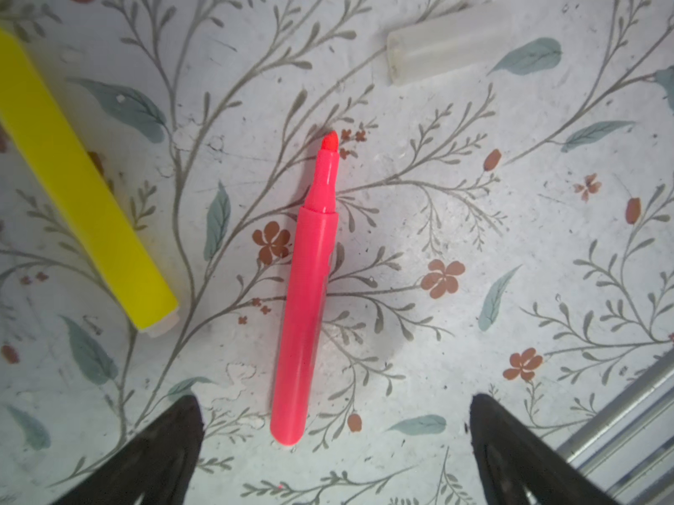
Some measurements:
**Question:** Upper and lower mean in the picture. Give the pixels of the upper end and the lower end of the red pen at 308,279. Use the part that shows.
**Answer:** 331,131 and 282,445

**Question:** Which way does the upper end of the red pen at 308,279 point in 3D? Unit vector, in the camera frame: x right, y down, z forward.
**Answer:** [0.18, -0.96, -0.23]

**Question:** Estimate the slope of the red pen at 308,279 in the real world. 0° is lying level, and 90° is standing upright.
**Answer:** 1 degree

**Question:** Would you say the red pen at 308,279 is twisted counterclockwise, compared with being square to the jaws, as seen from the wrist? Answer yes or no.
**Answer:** no

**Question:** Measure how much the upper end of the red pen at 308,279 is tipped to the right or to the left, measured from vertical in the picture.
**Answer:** 9 degrees to the right

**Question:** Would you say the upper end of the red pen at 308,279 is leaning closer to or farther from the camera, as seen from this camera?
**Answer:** closer to the camera

